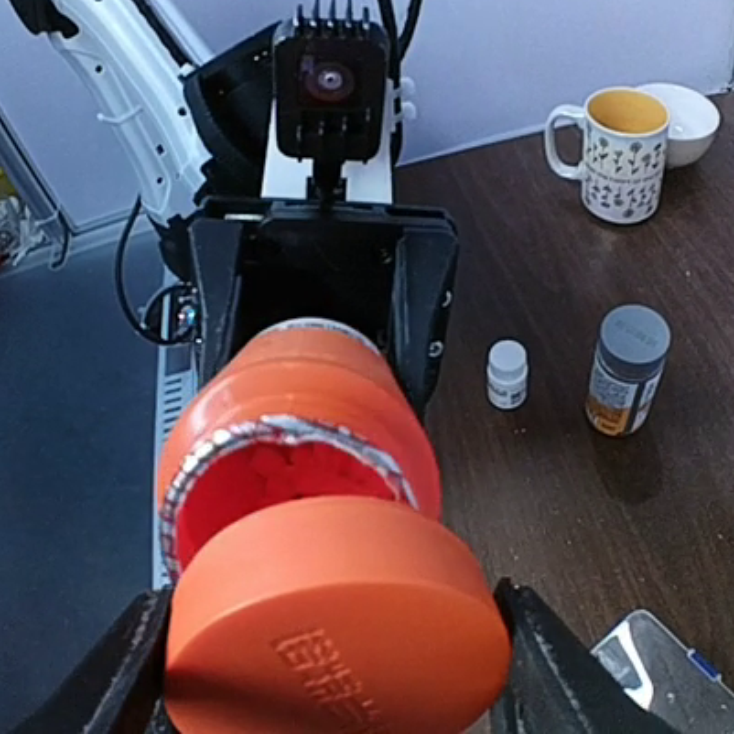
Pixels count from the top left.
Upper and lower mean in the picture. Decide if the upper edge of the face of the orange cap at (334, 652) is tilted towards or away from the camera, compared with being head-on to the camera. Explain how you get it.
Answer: Normal (right, down, forward): (0.13, 0.32, -0.94)
Result: Towards.
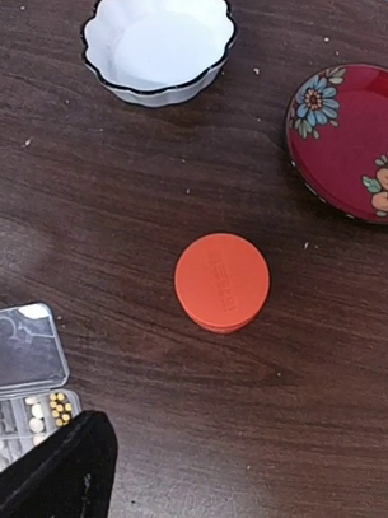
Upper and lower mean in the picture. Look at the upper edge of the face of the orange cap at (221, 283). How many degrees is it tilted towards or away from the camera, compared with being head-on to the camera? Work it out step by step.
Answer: Normal (right, down, forward): (-0.05, -0.20, -0.98)
Result: 8° away.
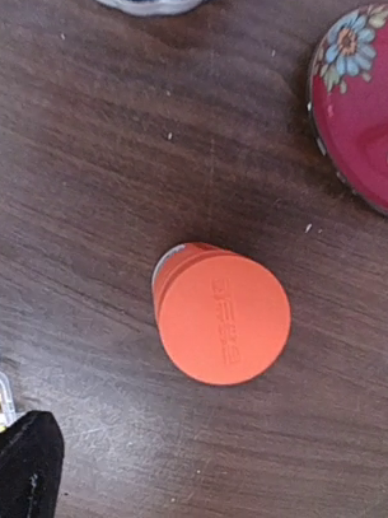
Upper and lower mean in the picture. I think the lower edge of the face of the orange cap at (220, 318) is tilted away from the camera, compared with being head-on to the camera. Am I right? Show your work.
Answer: Normal (right, down, forward): (0.11, 0.07, -0.99)
Result: Yes.
